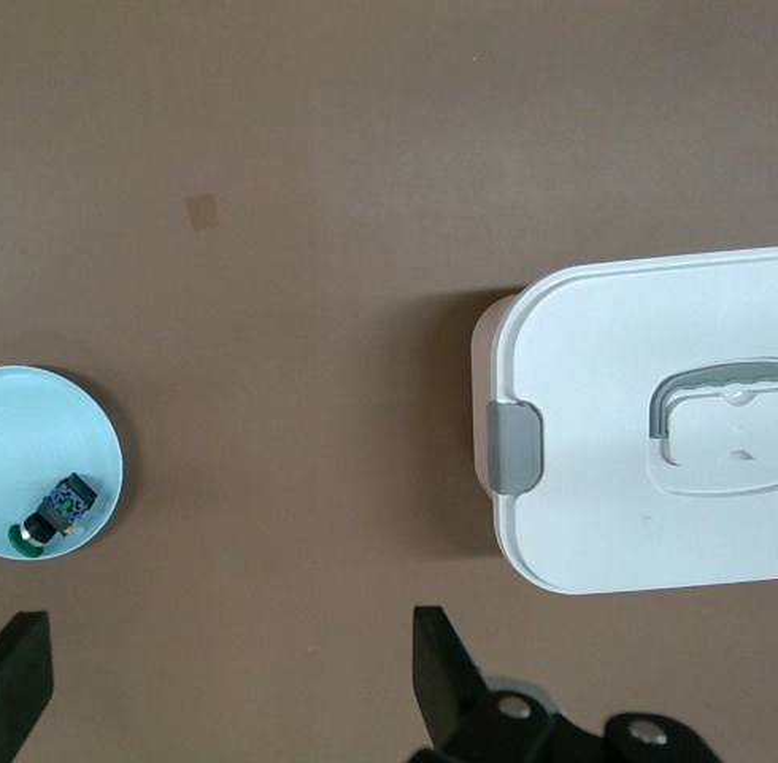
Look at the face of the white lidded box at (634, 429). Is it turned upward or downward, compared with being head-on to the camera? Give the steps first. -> Normal (right, down, forward): [0.19, 0.17, -0.97]
Result: Down.
